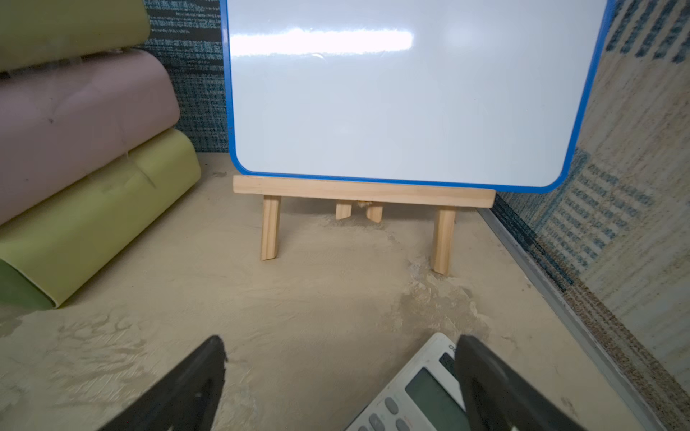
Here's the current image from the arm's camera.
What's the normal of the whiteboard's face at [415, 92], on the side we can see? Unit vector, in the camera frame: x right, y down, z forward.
(-0.01, 0.28, -0.96)
